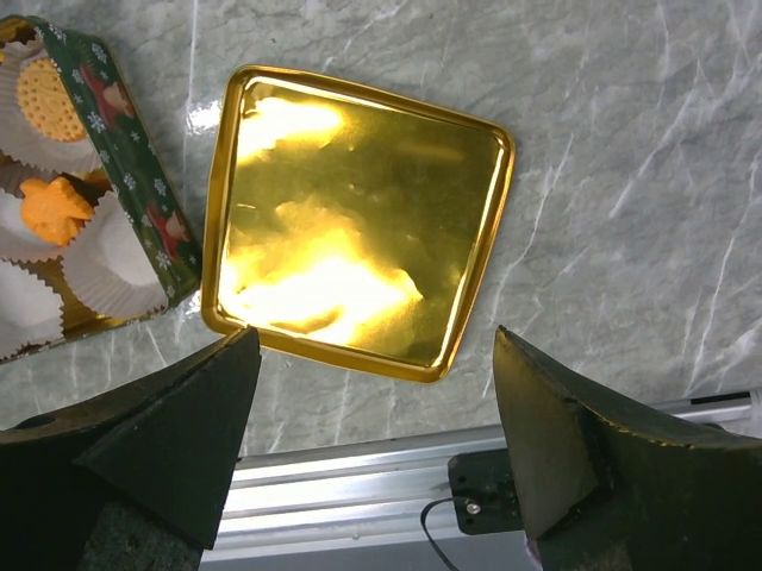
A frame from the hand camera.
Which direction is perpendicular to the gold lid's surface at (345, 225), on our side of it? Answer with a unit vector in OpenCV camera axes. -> [-0.09, 0.32, -0.94]
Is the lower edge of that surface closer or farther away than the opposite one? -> farther away
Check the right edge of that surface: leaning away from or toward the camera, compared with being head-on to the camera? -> toward the camera
